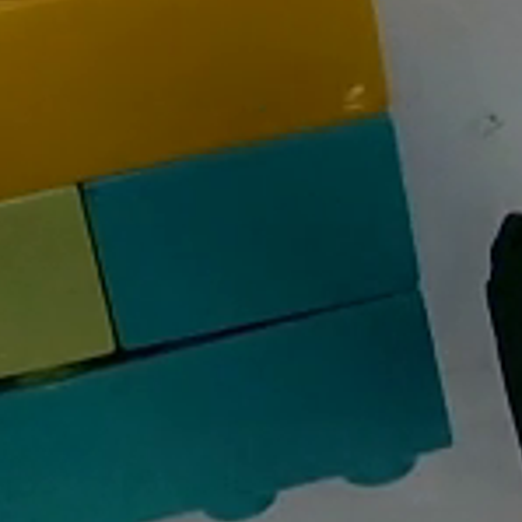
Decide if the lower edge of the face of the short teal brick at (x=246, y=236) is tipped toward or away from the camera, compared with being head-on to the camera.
Away.

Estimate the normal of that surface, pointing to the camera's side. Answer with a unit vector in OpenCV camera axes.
[0.16, 0.38, -0.91]

